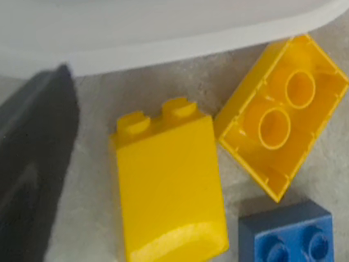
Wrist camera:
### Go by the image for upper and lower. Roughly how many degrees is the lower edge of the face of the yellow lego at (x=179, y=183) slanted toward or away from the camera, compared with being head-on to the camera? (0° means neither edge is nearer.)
away from the camera by 11°

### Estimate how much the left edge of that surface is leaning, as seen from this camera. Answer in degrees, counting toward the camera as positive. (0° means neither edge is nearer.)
11

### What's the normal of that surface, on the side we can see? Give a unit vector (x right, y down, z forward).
[0.18, 0.13, -0.98]

